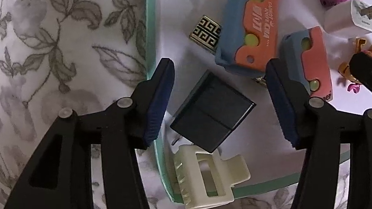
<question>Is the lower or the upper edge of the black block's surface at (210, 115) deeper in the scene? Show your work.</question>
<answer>Normal (right, down, forward): [-0.03, 0.27, -0.96]
Result: Lower.</answer>
